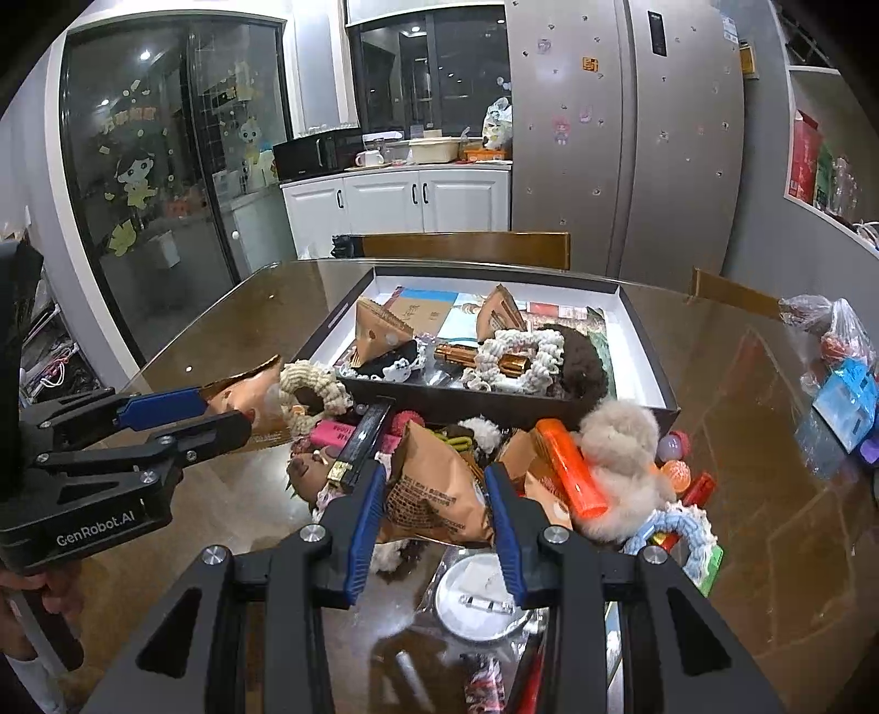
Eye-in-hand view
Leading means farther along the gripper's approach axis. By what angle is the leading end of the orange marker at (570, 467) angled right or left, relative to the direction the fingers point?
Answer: 5 degrees left
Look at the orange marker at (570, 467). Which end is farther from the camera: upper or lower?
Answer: The upper end
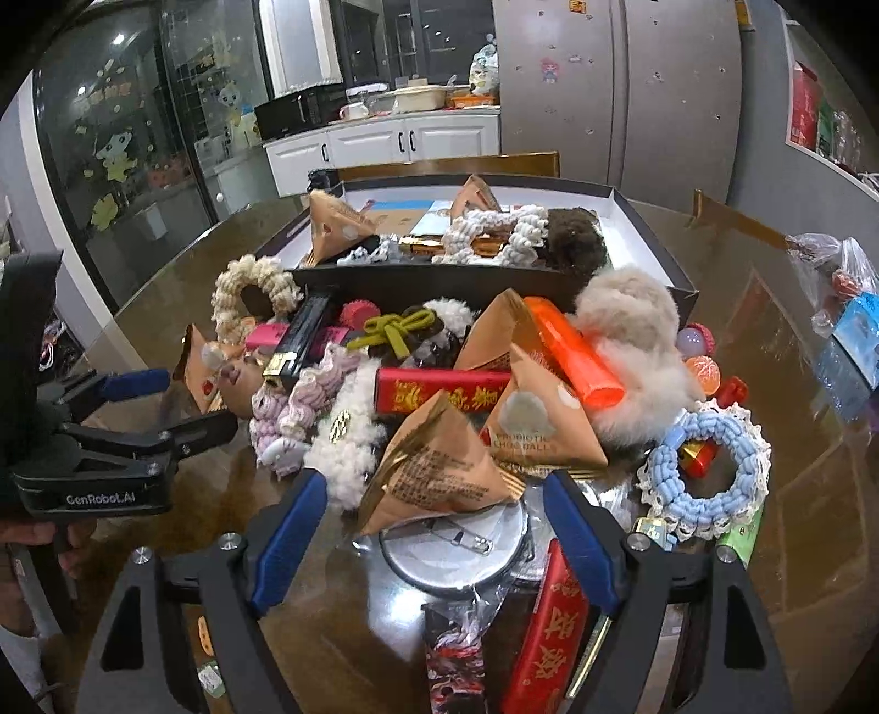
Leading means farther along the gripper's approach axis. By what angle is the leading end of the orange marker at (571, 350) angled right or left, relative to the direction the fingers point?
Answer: 7 degrees left
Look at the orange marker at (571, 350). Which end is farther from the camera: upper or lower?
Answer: The upper end
